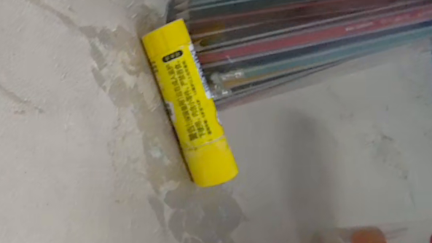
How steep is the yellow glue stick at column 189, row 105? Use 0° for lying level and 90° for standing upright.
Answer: 0 degrees
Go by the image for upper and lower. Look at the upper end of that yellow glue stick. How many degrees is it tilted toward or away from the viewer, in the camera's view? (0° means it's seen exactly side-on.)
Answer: toward by 6 degrees
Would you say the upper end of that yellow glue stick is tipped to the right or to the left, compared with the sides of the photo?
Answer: left
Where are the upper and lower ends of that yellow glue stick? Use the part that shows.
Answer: column 160, row 28 and column 218, row 184
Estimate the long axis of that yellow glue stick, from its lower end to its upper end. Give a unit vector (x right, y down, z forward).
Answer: x=-0.34, y=-0.93, z=-0.15
